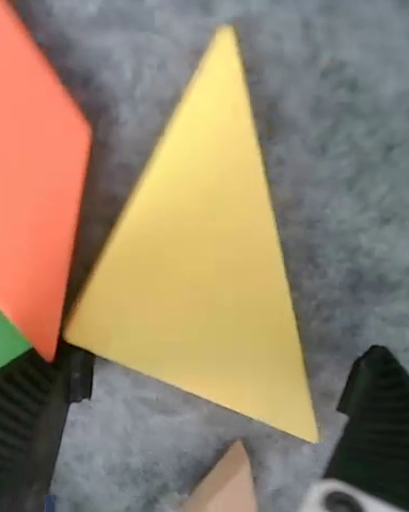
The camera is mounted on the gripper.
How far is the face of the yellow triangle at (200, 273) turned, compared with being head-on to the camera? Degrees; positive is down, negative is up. 27
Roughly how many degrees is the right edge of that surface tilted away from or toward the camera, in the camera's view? 7 degrees away.
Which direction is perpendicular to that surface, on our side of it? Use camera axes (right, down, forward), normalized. [0.11, 0.41, -0.90]
